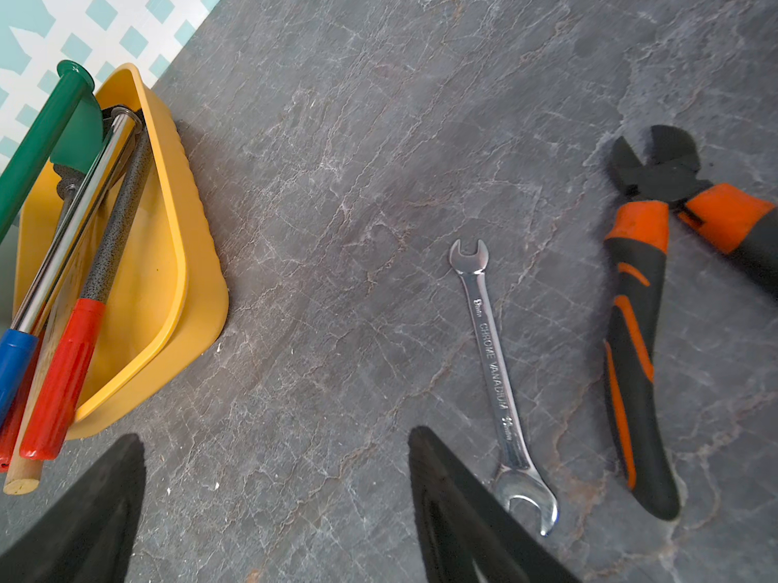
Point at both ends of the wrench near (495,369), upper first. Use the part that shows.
(463,238) and (534,535)
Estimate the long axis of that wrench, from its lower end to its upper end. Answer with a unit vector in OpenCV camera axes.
(-0.13, -0.95, 0.28)
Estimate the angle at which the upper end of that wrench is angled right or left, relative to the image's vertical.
Left by 13°
